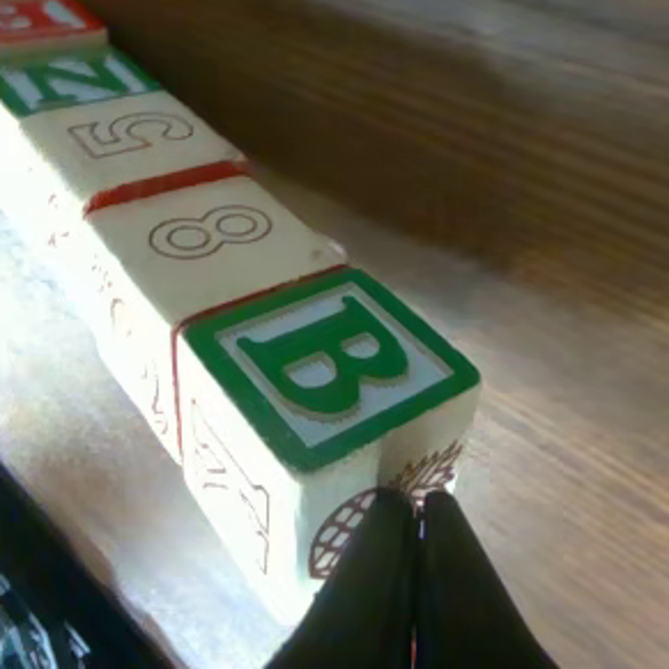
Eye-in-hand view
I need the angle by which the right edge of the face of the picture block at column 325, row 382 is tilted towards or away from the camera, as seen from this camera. Away from the camera by 3 degrees.
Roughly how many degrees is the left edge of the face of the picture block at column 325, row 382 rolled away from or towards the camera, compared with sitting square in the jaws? Towards the camera by 7 degrees.
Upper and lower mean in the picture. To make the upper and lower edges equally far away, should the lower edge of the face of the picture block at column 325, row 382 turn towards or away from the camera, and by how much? Turn it away from the camera by 42 degrees.
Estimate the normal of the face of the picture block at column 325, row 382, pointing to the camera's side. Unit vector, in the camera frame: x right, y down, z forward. x=0.05, y=-0.71, z=-0.70
